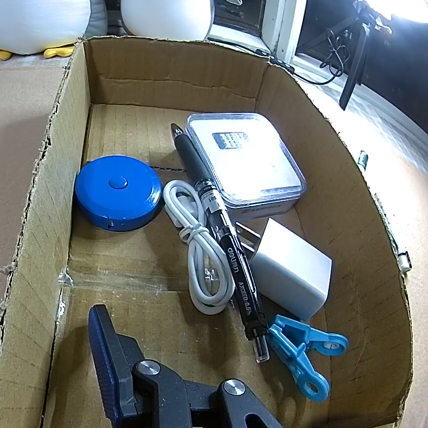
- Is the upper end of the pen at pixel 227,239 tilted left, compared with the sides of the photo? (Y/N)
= Y
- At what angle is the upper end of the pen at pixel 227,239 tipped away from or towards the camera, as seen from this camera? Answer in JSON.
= {"direction": "away", "degrees": 30}
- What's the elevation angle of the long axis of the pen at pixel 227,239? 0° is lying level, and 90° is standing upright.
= 1 deg.
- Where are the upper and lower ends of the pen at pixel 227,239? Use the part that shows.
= 171,124 and 263,361
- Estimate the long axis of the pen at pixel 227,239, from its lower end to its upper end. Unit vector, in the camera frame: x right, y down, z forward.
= [-0.35, -0.79, 0.50]
